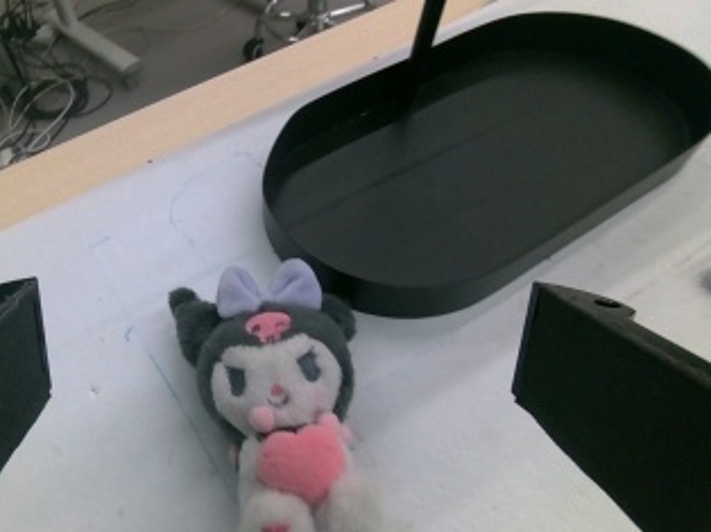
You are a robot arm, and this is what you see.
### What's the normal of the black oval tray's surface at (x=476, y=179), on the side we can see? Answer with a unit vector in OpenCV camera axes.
x=0.11, y=-0.58, z=-0.81

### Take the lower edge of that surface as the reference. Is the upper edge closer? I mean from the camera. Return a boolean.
False

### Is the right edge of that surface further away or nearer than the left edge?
Further away

